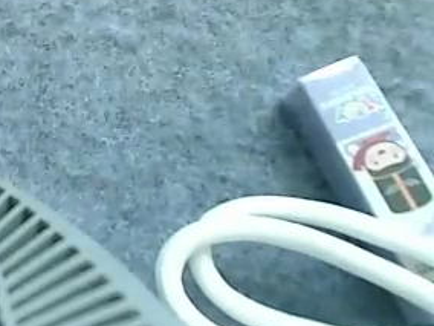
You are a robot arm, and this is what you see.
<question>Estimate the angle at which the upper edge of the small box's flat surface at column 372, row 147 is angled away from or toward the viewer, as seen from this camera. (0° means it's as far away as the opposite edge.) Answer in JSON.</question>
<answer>{"direction": "away", "degrees": 14}</answer>
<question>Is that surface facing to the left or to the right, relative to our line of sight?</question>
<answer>Right</answer>
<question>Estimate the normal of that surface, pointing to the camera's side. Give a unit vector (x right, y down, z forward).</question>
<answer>[0.17, -0.21, -0.96]</answer>
